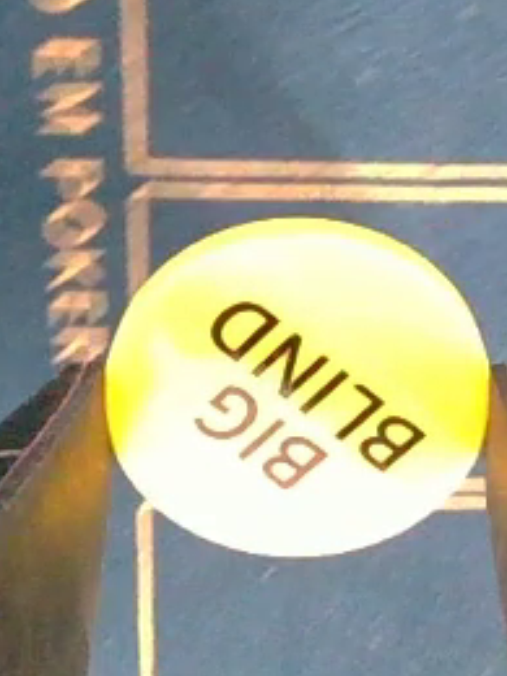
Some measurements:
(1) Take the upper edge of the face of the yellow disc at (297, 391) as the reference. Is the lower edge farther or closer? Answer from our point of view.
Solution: farther
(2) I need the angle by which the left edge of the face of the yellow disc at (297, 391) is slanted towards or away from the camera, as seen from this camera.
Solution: 0°
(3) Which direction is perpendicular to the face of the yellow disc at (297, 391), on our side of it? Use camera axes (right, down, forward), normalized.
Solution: (-0.03, 0.46, -0.89)
